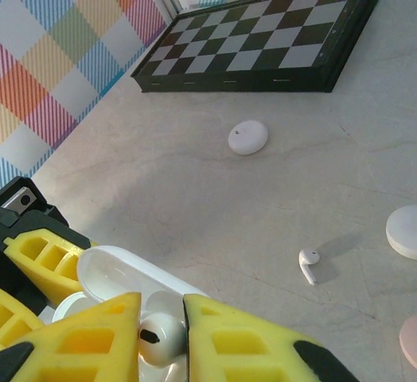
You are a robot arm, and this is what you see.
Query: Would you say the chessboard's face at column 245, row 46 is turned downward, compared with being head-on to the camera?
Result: No
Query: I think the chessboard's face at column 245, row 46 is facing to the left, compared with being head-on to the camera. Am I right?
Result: Yes
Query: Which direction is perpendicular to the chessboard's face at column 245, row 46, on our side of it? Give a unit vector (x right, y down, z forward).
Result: (-0.39, -0.54, -0.74)
